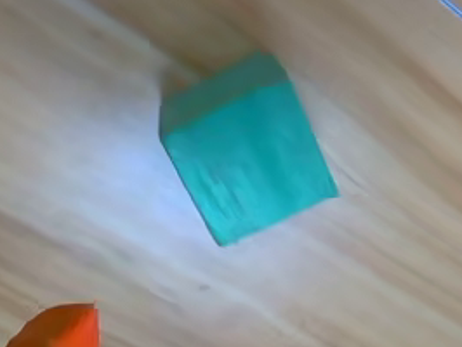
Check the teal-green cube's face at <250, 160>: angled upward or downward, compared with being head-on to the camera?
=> Downward.
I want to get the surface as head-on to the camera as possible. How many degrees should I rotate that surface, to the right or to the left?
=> Turn it to the left by 7°.
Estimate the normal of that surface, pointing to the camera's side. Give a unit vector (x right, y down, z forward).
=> x=0.10, y=0.33, z=-0.94
